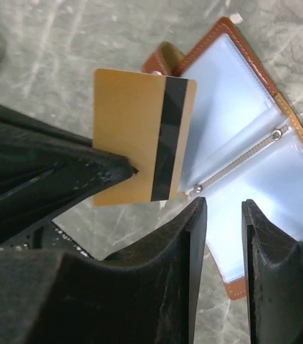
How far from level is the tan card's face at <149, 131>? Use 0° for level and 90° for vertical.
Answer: 59°
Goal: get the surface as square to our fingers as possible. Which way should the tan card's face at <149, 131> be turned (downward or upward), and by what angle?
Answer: turn it downward by 13°
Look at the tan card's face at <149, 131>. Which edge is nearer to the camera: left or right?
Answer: the left edge
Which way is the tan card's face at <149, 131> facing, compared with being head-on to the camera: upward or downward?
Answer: downward
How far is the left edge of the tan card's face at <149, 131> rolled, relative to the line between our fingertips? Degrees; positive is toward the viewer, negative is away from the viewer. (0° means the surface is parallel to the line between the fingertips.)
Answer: 28
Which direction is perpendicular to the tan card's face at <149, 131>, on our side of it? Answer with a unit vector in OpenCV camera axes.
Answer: [0.25, 0.54, -0.80]
